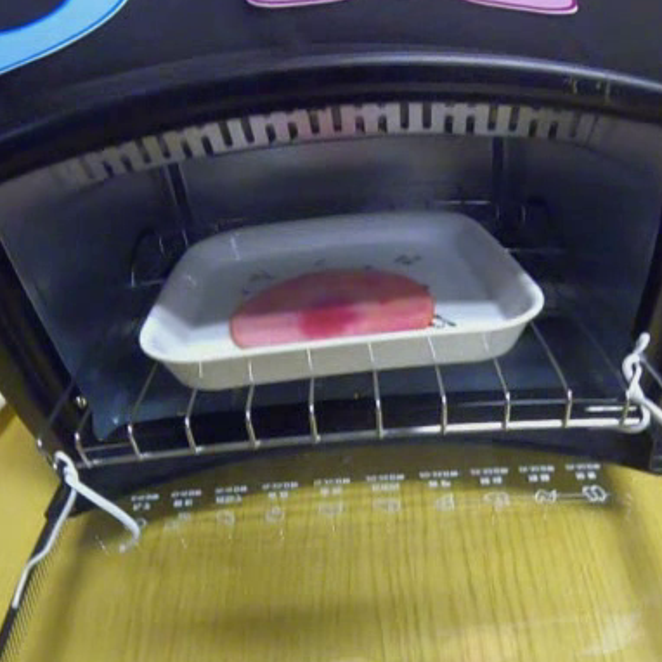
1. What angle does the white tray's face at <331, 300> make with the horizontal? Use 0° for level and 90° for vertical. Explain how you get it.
Normal (right, down, forward): [-0.10, -0.84, -0.53]
Up: [-0.12, -0.83, -0.55]
Result: 2 degrees
